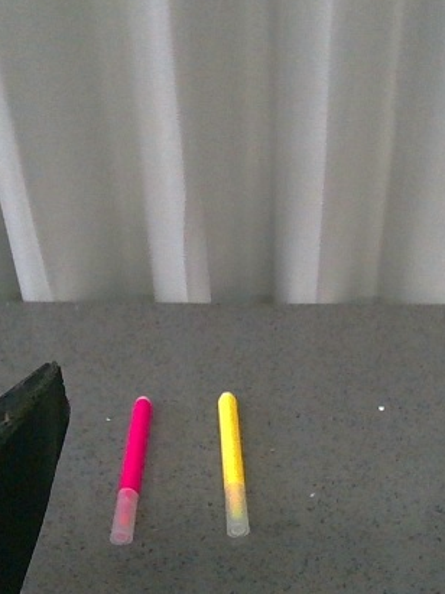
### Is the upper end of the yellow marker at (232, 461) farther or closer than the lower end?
farther

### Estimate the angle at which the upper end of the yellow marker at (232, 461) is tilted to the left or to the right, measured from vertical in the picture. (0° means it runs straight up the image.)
5° to the left

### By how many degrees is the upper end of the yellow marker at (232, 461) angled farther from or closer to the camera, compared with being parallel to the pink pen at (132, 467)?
1° closer to the camera

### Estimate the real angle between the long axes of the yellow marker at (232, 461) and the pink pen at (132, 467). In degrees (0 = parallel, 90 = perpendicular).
3°

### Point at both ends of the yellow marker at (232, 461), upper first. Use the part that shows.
(226, 392) and (239, 536)

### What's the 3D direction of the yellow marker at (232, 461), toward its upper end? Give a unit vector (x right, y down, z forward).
(-0.06, -0.59, 0.80)

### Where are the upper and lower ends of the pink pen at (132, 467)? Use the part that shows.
(143, 396) and (120, 544)

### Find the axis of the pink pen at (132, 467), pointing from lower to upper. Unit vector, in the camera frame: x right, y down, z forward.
(0.00, -0.58, 0.82)

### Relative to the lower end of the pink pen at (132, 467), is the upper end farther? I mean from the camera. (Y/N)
Y

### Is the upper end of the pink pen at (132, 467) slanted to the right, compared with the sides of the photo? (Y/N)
Y

